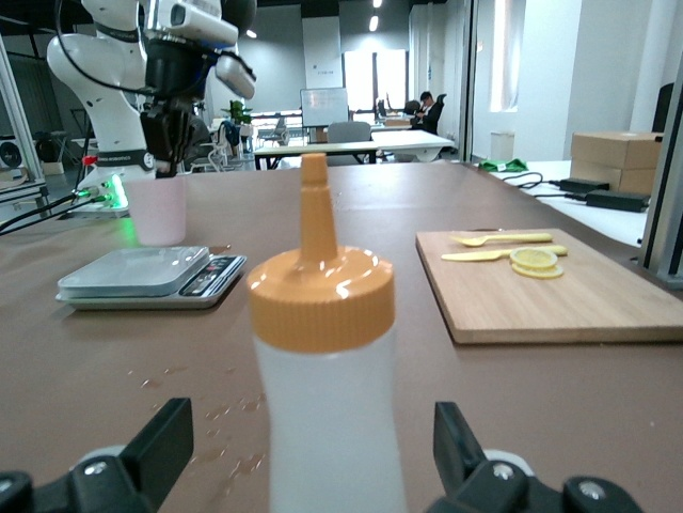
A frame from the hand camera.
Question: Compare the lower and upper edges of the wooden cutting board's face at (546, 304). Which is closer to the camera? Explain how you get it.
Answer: Normal (right, down, forward): (-0.05, -0.94, -0.34)
Result: Lower.

